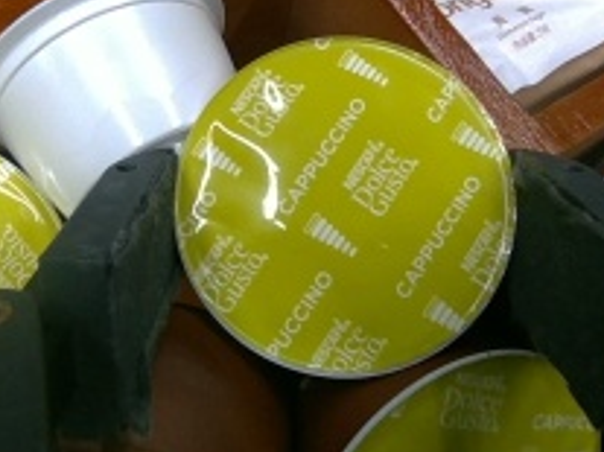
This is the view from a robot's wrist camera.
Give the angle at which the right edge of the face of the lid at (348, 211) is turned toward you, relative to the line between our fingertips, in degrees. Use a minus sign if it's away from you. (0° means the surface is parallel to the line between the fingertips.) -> 3
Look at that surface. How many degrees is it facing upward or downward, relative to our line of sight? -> Up by 4°.
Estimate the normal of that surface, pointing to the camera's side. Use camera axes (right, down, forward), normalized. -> x=-0.02, y=-0.05, z=-1.00
